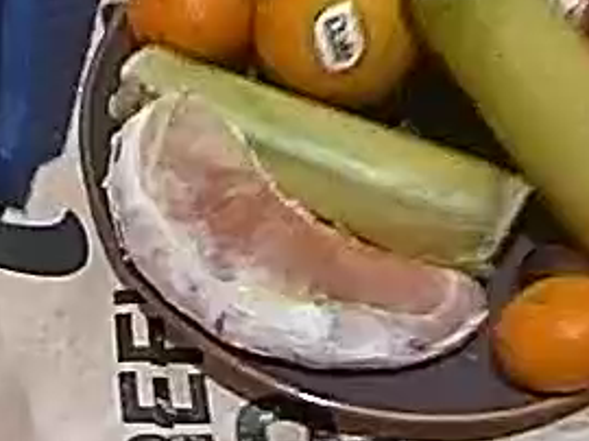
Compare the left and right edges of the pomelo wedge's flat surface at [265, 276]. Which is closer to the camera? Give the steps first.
Normal (right, down, forward): x=0.35, y=-0.33, z=-0.88
Result: left
